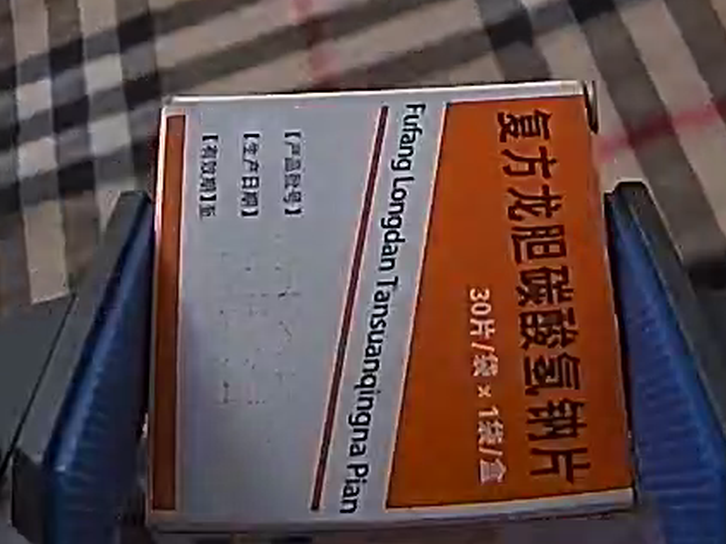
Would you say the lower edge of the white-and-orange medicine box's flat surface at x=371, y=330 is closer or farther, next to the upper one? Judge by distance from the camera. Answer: Closer.
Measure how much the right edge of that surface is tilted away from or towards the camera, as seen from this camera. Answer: 4 degrees towards.
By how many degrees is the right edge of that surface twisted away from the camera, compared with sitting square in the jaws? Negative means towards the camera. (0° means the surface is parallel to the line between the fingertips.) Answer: -3
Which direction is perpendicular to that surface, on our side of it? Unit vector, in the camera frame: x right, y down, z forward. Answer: (-0.07, -0.33, -0.94)
